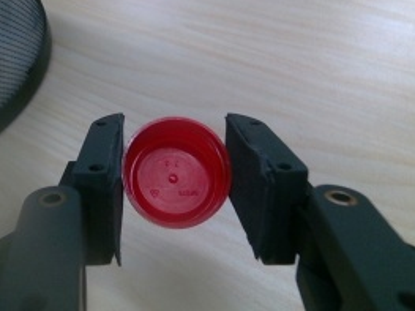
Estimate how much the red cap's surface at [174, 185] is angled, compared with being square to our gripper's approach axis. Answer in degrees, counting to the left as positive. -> 3
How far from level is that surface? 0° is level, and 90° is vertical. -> 17 degrees.
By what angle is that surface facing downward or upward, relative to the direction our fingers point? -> Up by 35 degrees.
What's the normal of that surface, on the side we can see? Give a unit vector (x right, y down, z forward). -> x=0.14, y=-0.19, z=-0.97
